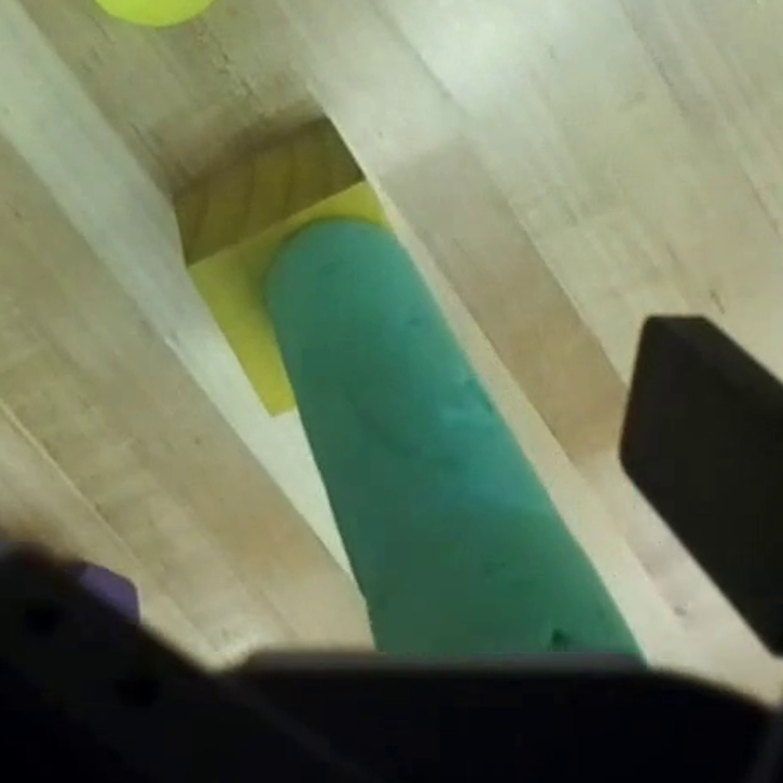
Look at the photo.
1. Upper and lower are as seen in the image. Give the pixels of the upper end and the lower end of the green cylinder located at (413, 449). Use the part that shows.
(314, 224) and (522, 697)
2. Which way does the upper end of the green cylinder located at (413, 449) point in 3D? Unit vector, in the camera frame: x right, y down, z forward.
(-0.22, -0.53, 0.82)
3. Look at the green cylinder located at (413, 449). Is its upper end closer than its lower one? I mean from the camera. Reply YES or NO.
NO
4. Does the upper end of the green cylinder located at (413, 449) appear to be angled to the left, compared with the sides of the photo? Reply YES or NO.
YES
